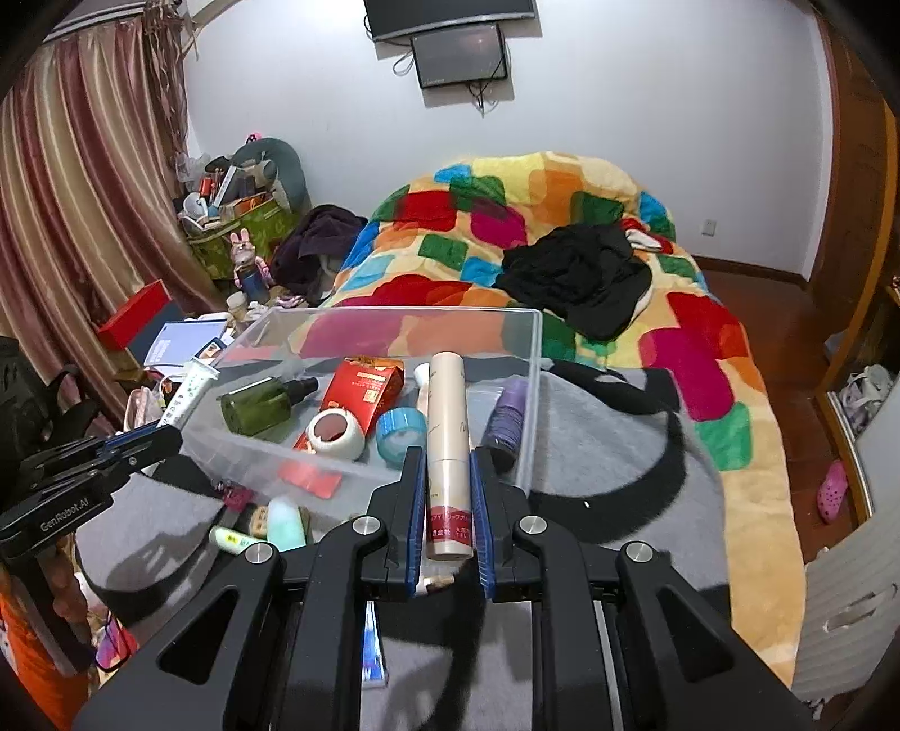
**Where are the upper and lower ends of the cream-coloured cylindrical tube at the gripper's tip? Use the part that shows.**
[448, 352] and [447, 560]

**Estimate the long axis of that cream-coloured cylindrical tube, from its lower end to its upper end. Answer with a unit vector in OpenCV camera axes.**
(0.00, -0.71, 0.70)

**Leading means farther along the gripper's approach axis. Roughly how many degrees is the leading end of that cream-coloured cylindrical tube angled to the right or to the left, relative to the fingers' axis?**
to the right by 1°

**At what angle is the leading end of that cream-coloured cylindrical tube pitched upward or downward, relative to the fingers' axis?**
upward by 32°

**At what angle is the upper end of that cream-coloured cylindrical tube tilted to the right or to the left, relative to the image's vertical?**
0°

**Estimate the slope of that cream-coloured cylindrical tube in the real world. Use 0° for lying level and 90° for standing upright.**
9°

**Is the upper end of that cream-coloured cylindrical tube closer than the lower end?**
no

